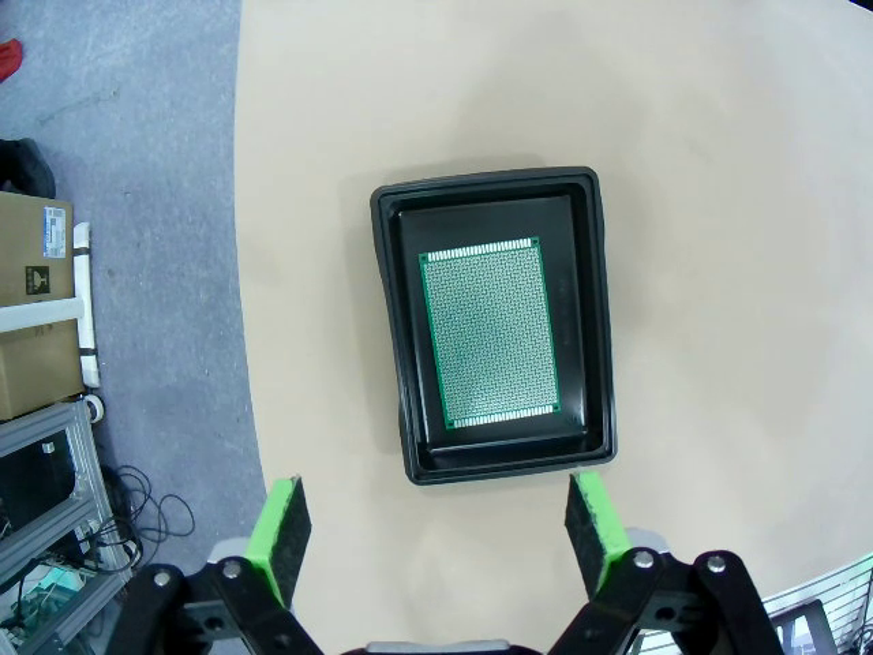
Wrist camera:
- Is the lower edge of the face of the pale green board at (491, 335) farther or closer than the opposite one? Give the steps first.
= Normal (right, down, forward): x=-0.03, y=0.13, z=-0.99
Result: farther
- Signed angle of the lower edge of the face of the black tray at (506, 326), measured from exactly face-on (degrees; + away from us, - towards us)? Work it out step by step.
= Normal (right, down, forward): x=-0.03, y=0.13, z=-0.99
Result: 8
